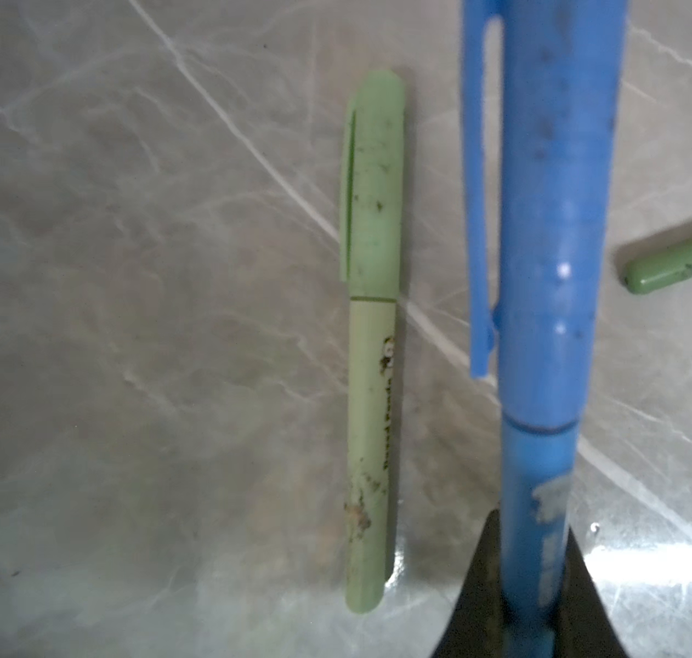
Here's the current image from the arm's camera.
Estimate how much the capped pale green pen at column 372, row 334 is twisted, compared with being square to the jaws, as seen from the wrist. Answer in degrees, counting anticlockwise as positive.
0
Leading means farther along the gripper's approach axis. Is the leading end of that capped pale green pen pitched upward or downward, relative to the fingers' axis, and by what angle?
upward by 64°
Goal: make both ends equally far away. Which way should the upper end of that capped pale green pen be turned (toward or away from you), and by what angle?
turn it away from me by 3°
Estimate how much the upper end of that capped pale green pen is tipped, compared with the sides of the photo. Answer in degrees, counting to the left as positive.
0
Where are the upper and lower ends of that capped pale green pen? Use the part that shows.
column 371, row 65 and column 374, row 610
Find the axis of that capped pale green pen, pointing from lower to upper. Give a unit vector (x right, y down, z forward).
[-0.01, -1.00, -0.02]
